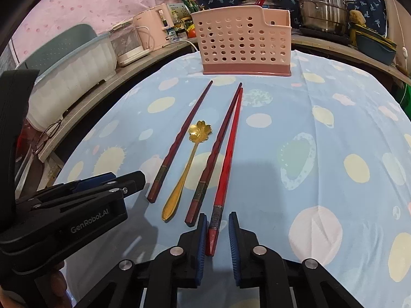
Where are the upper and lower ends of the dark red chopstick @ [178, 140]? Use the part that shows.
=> [212, 80] and [149, 202]
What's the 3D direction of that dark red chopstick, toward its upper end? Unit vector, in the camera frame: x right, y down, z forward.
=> x=0.26, y=-0.75, z=0.61
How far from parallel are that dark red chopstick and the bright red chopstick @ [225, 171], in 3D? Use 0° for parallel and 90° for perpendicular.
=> 2°
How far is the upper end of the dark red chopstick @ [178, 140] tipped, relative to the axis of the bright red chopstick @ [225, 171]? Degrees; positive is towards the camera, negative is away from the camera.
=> 2
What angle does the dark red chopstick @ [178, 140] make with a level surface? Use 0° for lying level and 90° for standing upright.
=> 0°
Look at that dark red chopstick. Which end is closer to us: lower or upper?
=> the lower end
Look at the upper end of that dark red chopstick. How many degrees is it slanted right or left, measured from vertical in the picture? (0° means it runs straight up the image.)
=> 27° right
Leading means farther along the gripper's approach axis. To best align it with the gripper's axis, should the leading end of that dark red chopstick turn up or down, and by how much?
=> turn it 43° down
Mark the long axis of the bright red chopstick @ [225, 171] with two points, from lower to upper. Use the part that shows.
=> [208, 255] and [241, 87]
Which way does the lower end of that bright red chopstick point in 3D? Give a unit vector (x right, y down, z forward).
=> x=-0.23, y=0.74, z=-0.63
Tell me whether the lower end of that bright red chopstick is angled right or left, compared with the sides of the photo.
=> left
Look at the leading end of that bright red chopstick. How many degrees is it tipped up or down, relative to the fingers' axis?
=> 42° up
